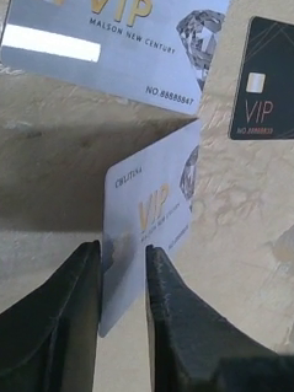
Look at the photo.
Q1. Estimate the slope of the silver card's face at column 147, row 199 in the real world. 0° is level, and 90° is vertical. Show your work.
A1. Normal (right, down, forward): [0.91, 0.17, -0.39]
Up: [0.59, 0.33, -0.74]
Result: 29 degrees

